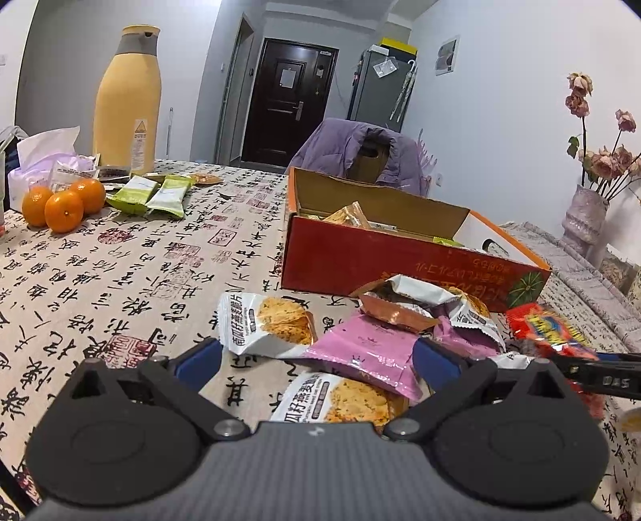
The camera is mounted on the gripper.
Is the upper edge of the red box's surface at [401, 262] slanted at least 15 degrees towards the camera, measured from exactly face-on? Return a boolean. true
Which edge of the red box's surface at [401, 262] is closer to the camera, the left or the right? left
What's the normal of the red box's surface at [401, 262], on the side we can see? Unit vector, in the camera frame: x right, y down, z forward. (0.08, 0.52, -0.85)
